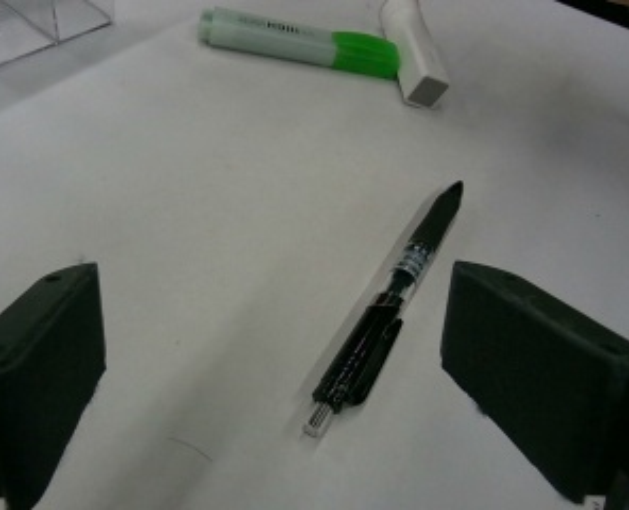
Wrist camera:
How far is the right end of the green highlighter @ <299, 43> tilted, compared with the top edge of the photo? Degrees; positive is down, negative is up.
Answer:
9
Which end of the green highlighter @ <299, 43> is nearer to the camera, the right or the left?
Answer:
left
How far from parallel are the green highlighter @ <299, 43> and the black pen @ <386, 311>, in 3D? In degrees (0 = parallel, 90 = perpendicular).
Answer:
57°
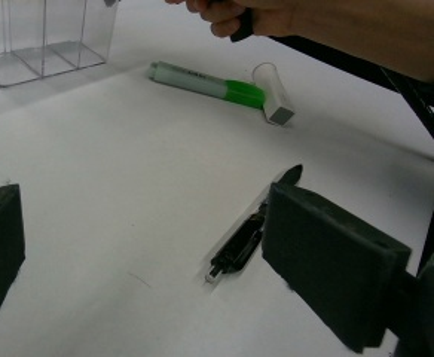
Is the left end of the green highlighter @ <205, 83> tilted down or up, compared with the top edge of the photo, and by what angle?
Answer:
up by 14°
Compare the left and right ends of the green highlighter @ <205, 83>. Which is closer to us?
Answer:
left
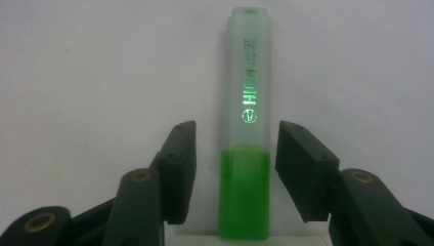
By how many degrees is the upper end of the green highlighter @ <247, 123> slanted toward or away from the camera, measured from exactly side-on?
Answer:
away by 16°
